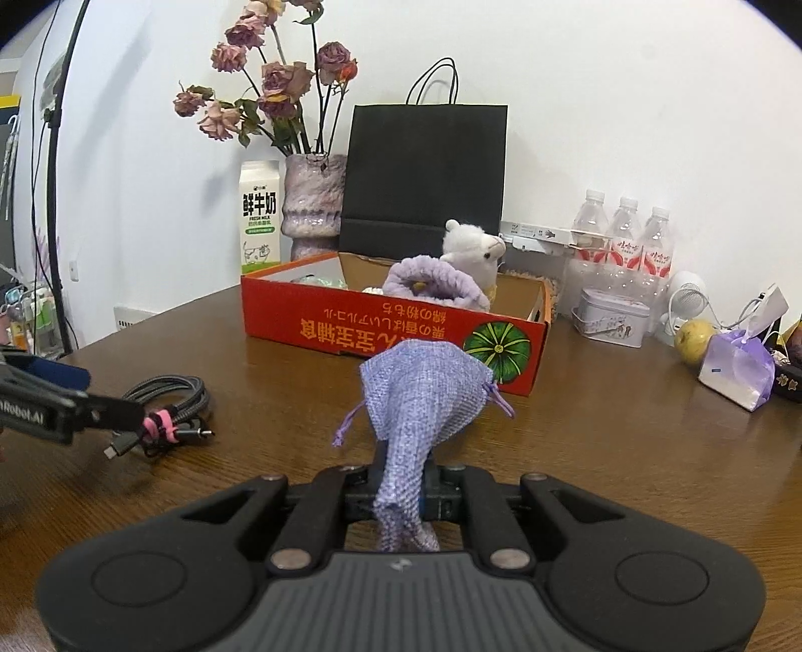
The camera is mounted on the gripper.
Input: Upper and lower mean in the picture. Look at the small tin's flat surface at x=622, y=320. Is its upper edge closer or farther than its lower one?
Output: Closer
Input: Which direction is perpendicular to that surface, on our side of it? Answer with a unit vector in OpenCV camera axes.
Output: (-0.22, 0.23, -0.95)
